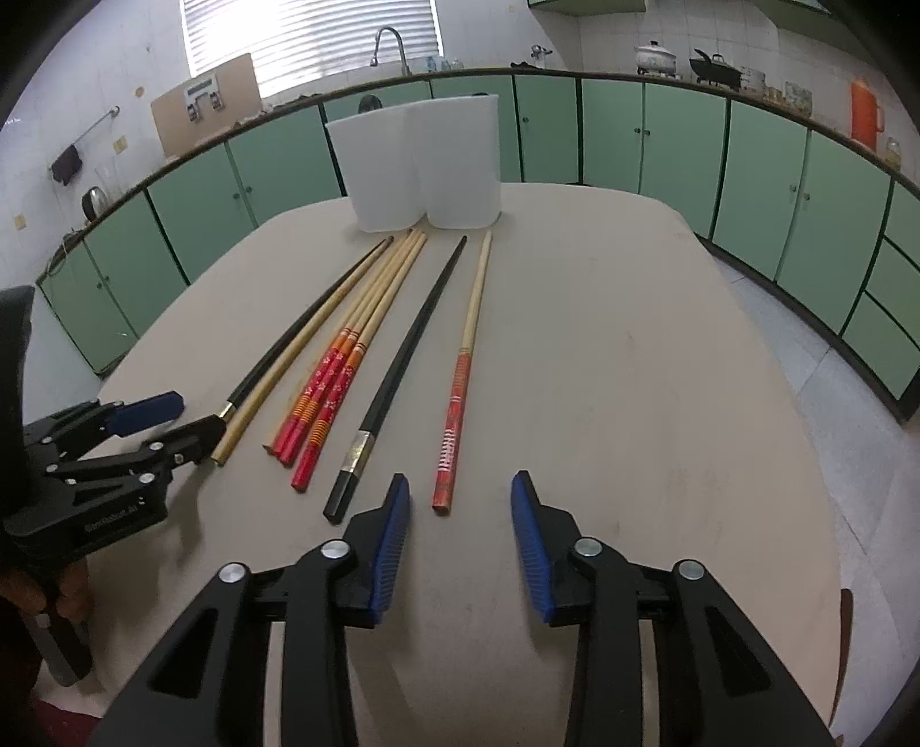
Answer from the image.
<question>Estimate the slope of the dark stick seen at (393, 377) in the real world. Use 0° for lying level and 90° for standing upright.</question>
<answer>1 deg</answer>
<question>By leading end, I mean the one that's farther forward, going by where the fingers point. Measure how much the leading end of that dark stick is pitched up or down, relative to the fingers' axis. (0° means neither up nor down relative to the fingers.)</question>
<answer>34 deg up</answer>
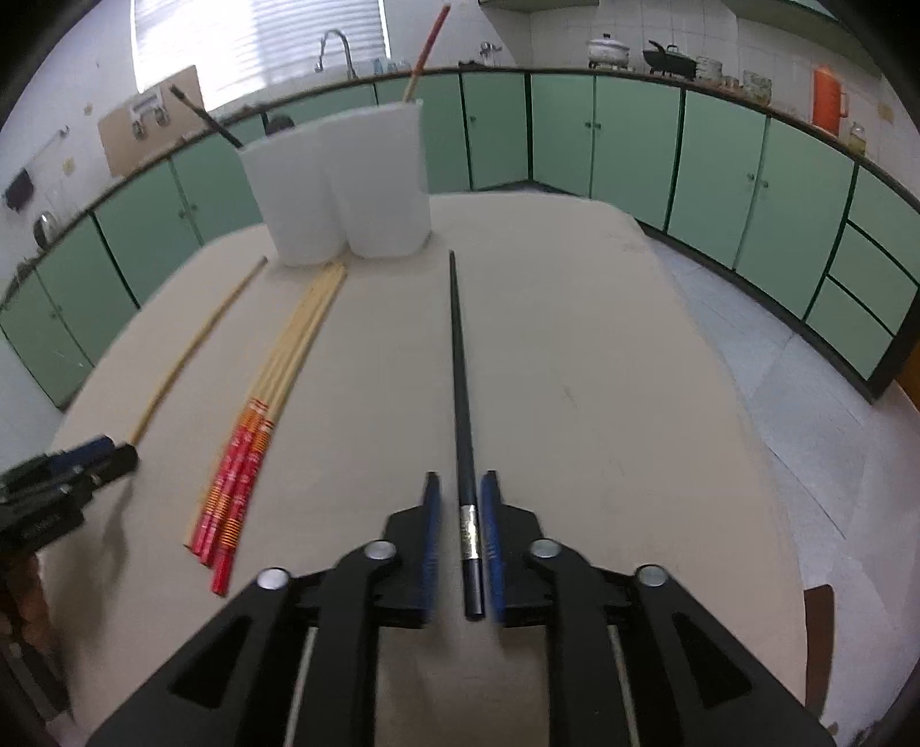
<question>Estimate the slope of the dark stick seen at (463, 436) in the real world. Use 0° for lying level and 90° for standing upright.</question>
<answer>0 deg</answer>
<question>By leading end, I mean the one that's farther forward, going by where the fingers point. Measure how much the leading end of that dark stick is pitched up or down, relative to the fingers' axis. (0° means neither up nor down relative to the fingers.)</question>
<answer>33 deg up</answer>
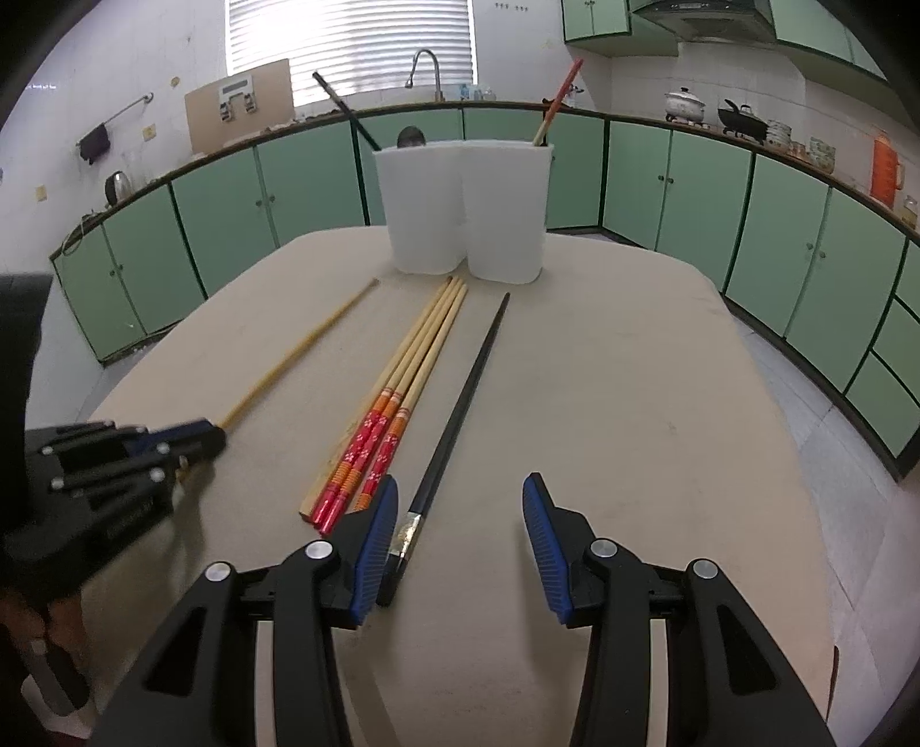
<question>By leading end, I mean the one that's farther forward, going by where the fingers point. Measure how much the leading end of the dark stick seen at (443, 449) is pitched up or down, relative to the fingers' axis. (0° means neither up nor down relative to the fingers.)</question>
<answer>29 deg up</answer>
